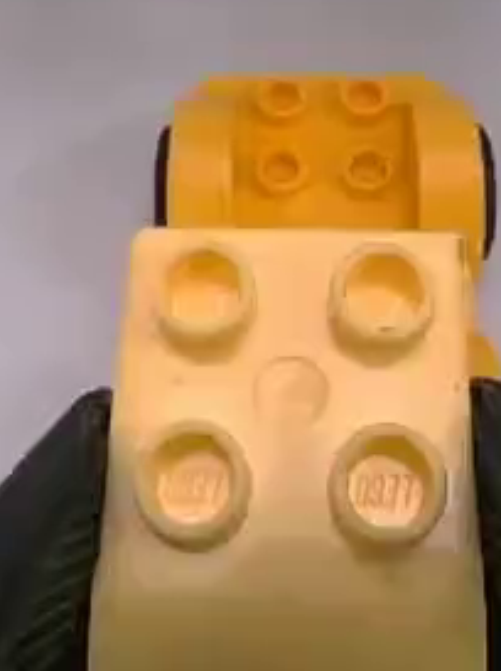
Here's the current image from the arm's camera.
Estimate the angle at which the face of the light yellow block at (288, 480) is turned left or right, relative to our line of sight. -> Left by 1°.
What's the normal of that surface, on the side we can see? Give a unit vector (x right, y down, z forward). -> (-0.05, -0.23, -0.97)
